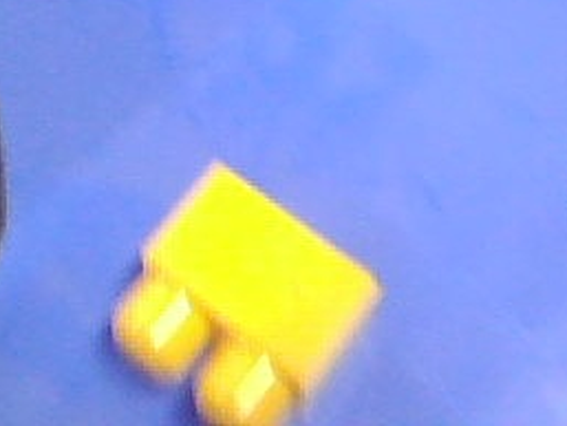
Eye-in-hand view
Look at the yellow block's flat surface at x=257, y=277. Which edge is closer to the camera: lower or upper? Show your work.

Normal (right, down, forward): (0.04, -0.40, -0.92)
Result: The lower edge

